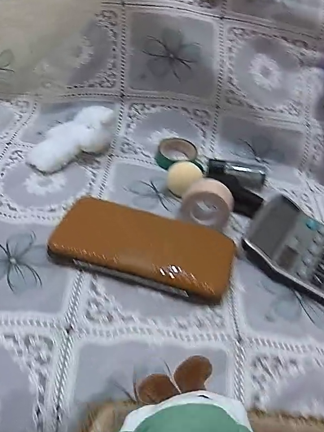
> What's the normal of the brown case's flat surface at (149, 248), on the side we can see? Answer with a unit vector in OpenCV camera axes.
(0.15, -0.77, -0.61)
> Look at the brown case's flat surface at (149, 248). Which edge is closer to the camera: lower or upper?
Lower
